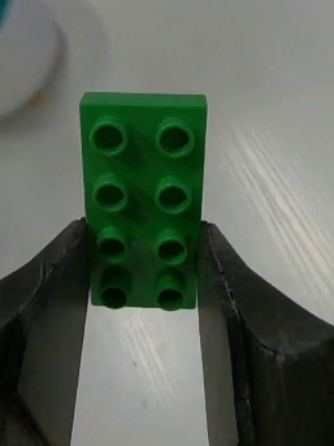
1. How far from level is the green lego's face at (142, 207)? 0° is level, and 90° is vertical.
47°.
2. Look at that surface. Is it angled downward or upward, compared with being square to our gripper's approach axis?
Upward.
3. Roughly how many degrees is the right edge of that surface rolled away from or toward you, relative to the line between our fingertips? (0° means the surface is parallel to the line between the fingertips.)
2° toward me.
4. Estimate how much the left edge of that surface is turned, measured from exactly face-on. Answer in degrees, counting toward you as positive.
-5
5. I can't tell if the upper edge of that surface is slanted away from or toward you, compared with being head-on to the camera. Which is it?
Toward me.
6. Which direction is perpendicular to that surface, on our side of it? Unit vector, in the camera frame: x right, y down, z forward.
[-0.03, 0.49, -0.87]
